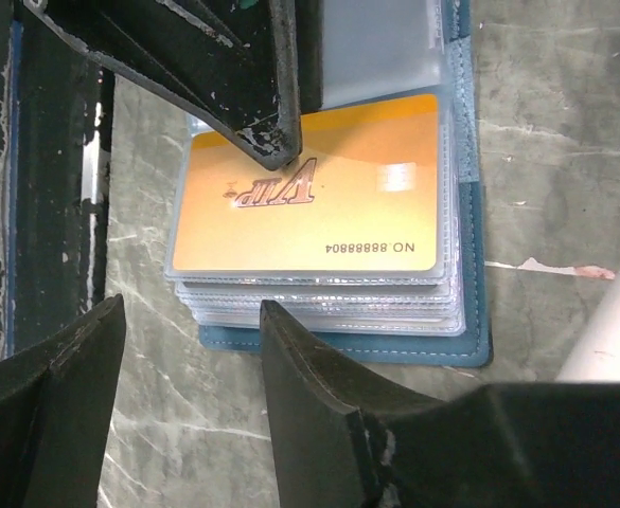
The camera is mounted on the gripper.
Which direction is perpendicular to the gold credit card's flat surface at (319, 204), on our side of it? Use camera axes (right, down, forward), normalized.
x=-0.30, y=-0.29, z=-0.91
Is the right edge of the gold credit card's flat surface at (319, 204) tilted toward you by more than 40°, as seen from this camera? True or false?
False.
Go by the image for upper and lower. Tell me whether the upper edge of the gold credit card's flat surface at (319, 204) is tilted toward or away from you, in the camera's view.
Away.
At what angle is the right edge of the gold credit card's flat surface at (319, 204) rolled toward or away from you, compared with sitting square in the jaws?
Toward by 29°.
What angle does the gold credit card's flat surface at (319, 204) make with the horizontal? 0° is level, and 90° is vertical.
21°.
